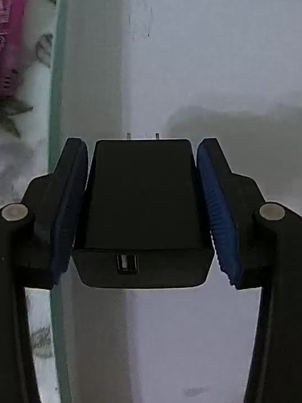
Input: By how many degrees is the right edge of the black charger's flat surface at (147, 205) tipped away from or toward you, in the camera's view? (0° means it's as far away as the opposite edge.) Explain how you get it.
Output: Normal (right, down, forward): [0.01, -0.64, -0.77]
Result: 0 degrees
